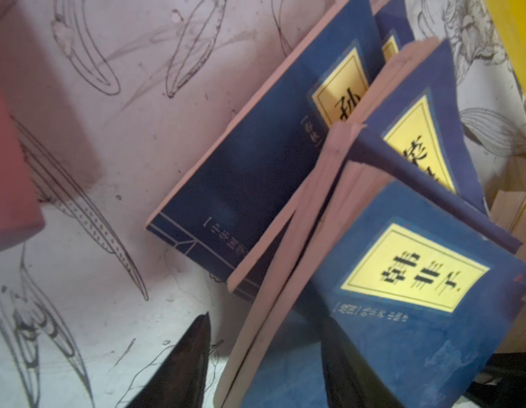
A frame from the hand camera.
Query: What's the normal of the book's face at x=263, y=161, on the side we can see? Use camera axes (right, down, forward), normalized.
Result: x=0.35, y=0.26, z=-0.90
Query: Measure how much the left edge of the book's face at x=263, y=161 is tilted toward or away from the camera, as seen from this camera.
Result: Toward the camera by 21°
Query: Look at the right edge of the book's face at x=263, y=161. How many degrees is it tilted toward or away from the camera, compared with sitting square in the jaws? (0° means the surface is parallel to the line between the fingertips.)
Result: Away from the camera by 20°
